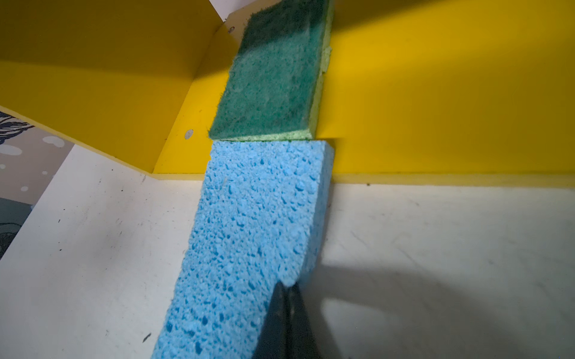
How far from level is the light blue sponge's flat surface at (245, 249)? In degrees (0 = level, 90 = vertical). 7°
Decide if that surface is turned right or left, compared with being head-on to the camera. left
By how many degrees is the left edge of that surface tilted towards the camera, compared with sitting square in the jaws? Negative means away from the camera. -27
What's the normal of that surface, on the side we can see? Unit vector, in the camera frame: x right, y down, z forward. [-0.44, -0.27, -0.86]
